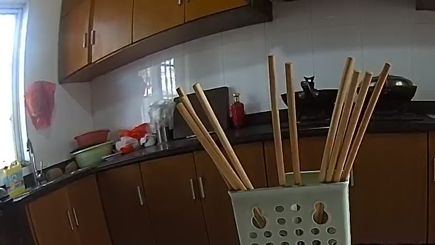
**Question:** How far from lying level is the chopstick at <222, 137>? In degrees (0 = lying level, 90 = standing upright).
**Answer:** 67 degrees

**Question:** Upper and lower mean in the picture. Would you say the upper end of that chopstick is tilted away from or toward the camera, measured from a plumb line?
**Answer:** toward

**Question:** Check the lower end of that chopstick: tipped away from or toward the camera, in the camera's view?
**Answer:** away

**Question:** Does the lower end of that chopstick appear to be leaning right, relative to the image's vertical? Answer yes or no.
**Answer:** yes

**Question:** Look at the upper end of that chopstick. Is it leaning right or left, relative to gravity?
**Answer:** left

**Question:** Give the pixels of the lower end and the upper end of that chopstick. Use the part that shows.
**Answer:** <250, 190> and <195, 83>

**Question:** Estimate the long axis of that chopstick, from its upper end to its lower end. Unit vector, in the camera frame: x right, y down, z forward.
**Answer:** [0.47, 0.87, 0.17]

